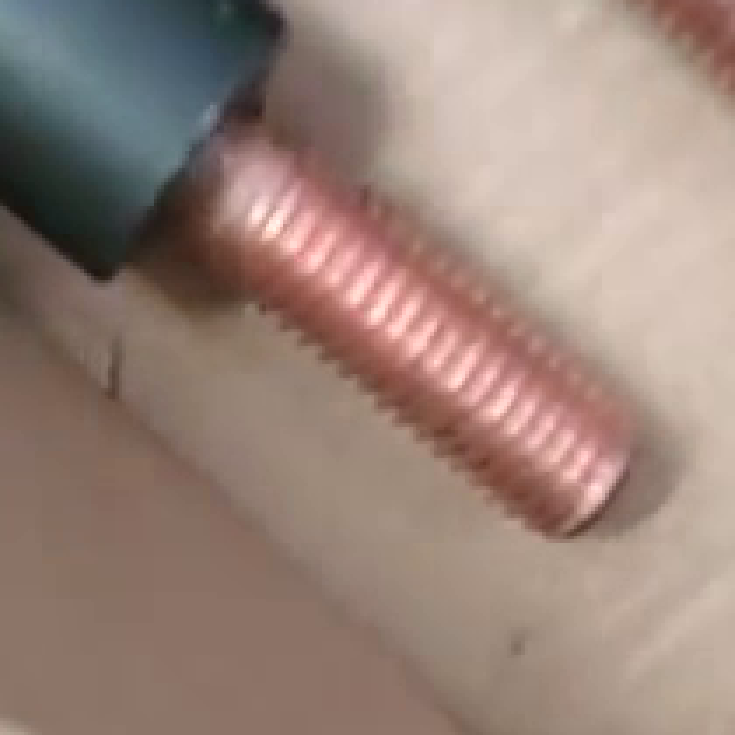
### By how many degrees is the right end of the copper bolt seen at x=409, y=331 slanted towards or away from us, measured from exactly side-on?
Away from us by 8 degrees.

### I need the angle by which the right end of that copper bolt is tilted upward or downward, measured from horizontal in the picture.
Downward by 39 degrees.

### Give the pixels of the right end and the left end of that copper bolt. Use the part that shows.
x=613, y=496 and x=198, y=159

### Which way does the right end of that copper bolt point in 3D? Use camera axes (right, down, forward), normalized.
(0.78, 0.61, 0.13)

